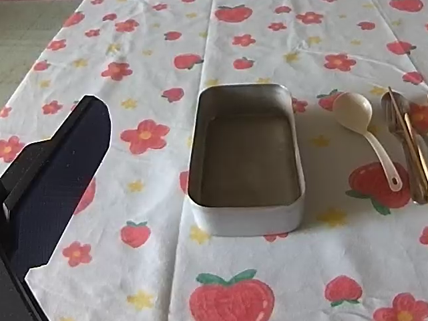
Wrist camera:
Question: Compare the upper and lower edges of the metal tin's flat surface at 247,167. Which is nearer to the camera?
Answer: the lower edge

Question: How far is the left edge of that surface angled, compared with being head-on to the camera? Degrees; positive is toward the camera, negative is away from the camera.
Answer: -3

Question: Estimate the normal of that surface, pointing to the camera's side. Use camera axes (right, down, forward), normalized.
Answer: (-0.09, -0.67, -0.73)

